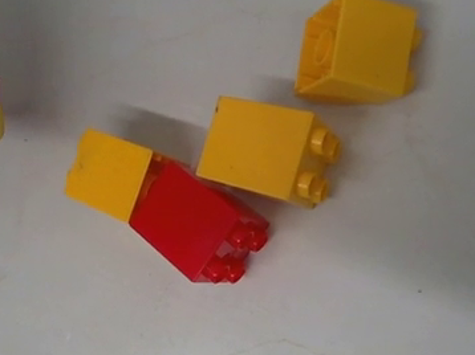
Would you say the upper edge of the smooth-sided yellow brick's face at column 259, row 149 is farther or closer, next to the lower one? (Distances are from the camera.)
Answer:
Farther
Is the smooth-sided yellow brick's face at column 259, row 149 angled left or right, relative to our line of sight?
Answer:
Left
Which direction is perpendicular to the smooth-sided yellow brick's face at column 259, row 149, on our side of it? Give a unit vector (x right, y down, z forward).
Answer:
x=-0.40, y=-0.16, z=-0.90
